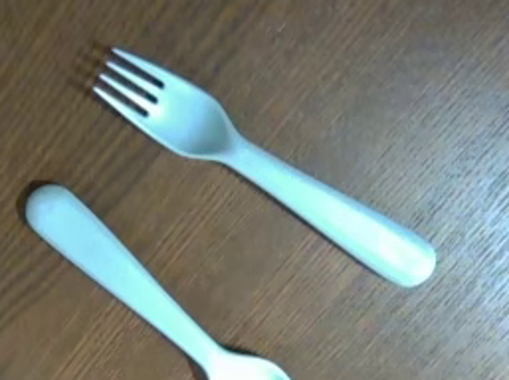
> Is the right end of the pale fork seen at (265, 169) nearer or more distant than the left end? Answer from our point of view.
more distant
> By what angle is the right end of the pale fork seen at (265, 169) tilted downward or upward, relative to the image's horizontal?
downward by 33°
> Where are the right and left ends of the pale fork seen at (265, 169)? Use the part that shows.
(429, 275) and (103, 66)
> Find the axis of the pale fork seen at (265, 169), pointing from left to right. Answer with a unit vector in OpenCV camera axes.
[0.82, 0.52, 0.23]
